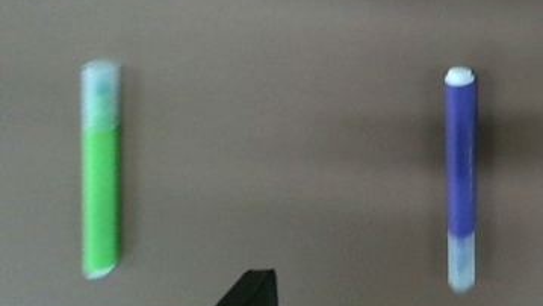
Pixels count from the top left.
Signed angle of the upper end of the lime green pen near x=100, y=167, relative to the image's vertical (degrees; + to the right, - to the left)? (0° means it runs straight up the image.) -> -1
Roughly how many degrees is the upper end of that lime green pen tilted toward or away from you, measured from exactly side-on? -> 29° toward me
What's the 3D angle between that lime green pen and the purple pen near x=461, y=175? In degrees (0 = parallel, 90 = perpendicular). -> 10°
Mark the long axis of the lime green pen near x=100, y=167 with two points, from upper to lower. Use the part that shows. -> x=99, y=61 and x=102, y=277
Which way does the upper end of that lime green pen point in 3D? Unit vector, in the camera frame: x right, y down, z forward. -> (0.05, -0.89, -0.46)
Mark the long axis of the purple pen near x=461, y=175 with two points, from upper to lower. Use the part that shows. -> x=460, y=67 and x=462, y=291
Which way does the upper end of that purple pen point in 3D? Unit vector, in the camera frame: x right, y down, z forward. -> (-0.13, -0.89, -0.43)
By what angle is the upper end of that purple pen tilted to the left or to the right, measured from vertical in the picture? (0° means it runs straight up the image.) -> 1° to the left
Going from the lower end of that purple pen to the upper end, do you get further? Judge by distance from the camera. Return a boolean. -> false
